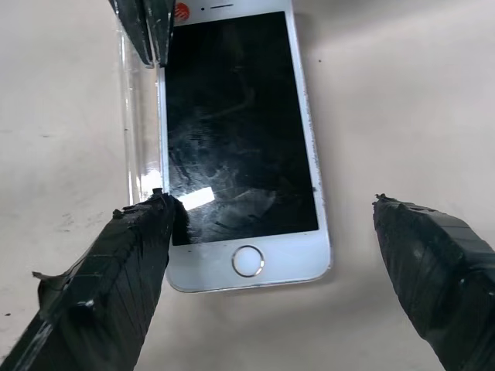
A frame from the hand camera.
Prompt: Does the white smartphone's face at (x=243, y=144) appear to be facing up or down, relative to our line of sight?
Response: up

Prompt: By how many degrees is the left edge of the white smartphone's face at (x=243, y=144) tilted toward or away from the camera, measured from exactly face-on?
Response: 4 degrees away

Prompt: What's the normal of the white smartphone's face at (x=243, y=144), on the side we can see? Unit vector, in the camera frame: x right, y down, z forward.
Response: [-0.05, -0.23, -0.97]

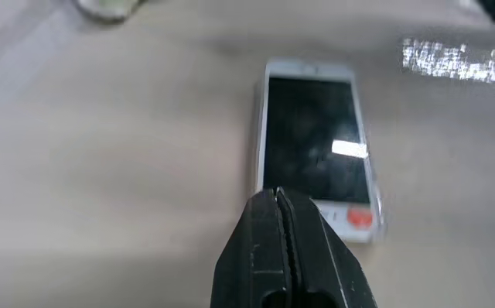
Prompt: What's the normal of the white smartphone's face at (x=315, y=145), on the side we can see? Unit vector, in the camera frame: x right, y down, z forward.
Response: [0.03, -0.59, -0.80]

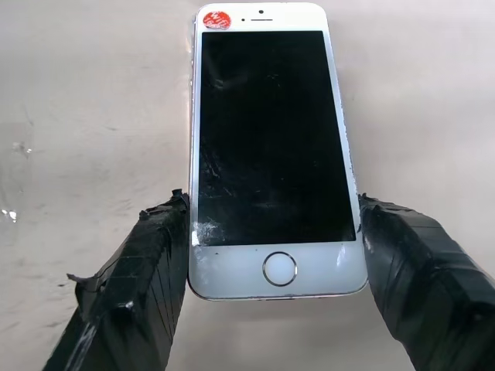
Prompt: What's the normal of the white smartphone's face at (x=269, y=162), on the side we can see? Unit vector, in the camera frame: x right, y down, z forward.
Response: [0.02, -0.35, -0.94]

